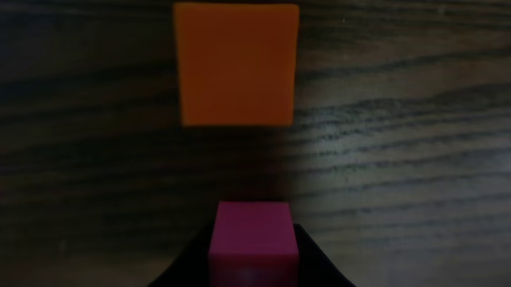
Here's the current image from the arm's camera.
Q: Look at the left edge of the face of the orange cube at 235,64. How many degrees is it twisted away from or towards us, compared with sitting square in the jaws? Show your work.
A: Normal (right, down, forward): x=0.07, y=0.34, z=-0.94
Line between the fingertips: x=1.00, y=0.01, z=-0.04
Result: towards by 6 degrees
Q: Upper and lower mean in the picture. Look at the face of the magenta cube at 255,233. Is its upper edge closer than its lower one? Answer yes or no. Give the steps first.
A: Normal (right, down, forward): x=0.05, y=-0.92, z=-0.38
Result: no
